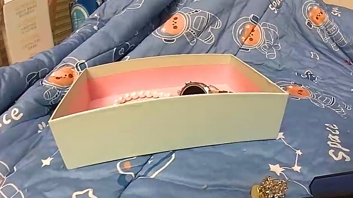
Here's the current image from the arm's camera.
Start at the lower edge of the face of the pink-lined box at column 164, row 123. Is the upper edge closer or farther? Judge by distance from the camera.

closer

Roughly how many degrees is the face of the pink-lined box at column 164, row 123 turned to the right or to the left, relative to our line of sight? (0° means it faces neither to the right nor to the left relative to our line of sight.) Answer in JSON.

{"direction": "right", "degrees": 8}

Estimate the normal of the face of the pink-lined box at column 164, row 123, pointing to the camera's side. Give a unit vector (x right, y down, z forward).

[0.16, 0.39, -0.91]

